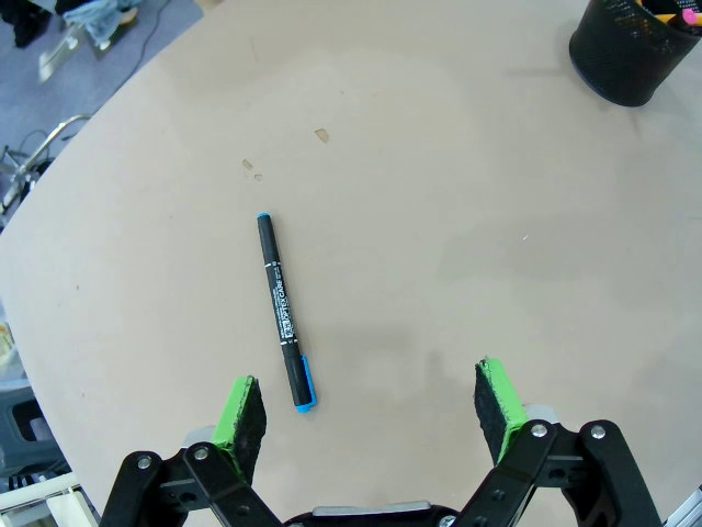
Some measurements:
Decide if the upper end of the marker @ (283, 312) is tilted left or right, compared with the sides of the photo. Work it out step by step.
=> Ends: upper (262, 213); lower (308, 411)
Result: Left.
